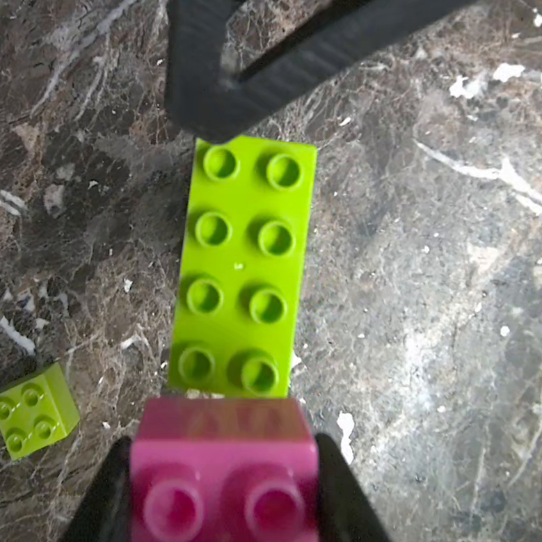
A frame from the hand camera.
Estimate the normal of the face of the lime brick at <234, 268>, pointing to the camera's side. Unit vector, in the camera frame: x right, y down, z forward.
x=0.06, y=0.09, z=-0.99
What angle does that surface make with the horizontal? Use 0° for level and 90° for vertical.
3°
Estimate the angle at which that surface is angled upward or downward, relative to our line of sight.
5° down
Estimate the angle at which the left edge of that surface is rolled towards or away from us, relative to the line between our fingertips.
3° away
